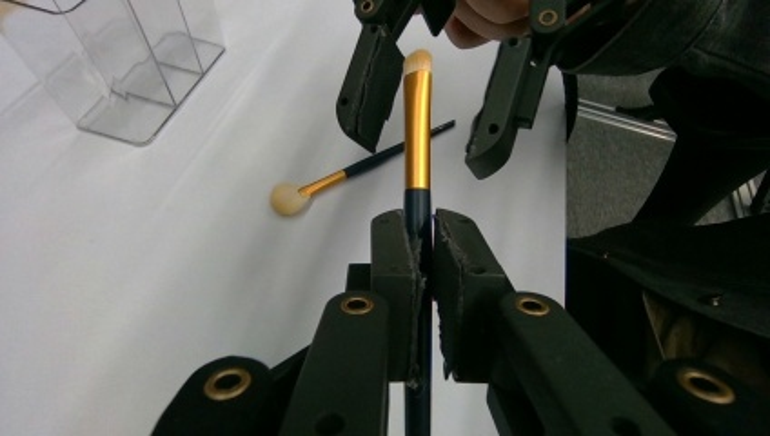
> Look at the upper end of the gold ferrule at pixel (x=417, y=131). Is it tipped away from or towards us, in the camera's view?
Away from us.
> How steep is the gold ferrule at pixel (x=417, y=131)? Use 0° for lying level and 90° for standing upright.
24°.
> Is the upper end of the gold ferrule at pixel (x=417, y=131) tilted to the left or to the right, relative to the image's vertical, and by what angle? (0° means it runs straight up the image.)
0°.
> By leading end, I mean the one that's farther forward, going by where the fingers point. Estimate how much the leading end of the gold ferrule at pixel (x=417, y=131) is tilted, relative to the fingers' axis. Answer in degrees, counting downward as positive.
-64
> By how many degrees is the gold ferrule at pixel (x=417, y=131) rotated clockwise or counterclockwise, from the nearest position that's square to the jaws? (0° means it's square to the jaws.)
Clockwise by 1°.
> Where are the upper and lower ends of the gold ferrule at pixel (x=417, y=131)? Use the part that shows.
(x=418, y=71) and (x=417, y=188)
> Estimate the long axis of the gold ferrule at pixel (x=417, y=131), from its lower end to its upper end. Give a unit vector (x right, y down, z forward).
(0.02, -0.99, 0.14)
